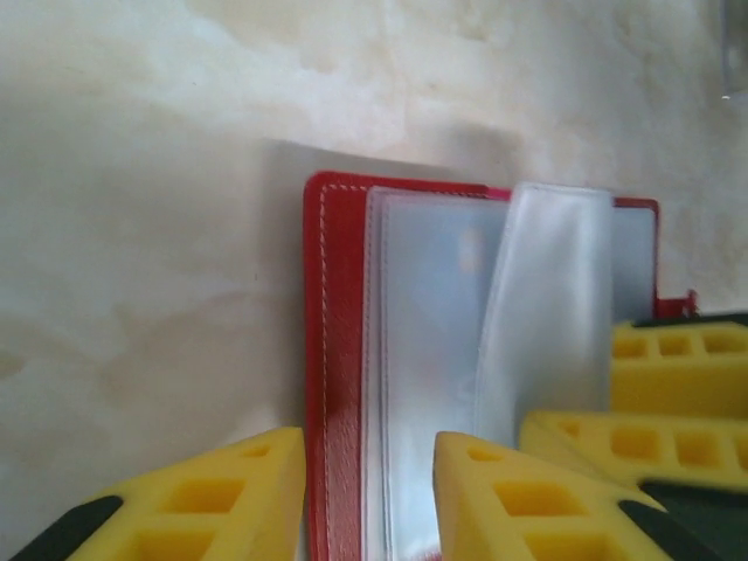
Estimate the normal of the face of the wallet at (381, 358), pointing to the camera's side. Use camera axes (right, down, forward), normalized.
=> (0.48, 0.06, -0.88)
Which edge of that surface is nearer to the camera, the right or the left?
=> the left edge
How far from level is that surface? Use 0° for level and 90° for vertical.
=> 5 degrees
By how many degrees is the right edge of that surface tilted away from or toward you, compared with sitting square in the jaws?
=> 28 degrees away from me
